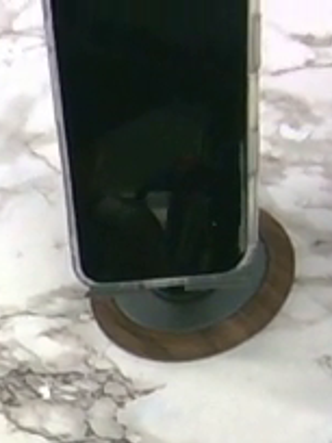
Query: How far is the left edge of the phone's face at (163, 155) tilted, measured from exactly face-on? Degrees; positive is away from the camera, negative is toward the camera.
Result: 7
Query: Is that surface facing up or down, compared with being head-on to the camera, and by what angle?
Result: 18 degrees down
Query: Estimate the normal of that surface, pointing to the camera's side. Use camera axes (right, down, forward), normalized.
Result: x=-0.11, y=0.36, z=-0.93
